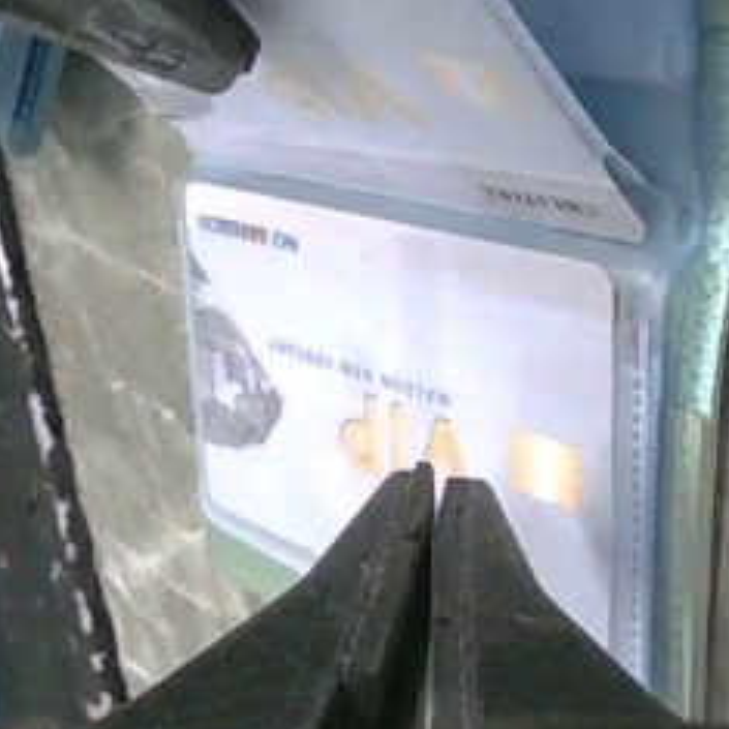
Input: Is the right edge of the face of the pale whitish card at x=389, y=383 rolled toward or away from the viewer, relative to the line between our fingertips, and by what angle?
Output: 43 deg toward the viewer
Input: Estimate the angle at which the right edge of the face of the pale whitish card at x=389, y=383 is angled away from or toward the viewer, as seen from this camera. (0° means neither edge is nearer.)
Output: 49 deg toward the viewer
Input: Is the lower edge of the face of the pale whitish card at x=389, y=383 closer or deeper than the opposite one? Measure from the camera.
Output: Deeper
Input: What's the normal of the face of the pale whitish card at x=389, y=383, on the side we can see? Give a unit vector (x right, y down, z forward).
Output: x=-0.74, y=0.24, z=-0.63
